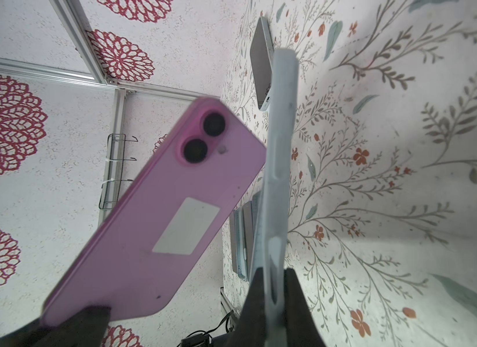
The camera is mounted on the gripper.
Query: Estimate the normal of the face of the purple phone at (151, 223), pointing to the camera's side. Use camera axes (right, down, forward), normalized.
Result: [0.43, 0.46, -0.78]
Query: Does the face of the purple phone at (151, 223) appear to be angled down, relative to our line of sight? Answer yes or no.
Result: yes
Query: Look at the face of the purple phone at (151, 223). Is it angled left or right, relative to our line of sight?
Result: right
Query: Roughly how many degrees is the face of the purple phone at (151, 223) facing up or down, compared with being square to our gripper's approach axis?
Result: down by 6 degrees
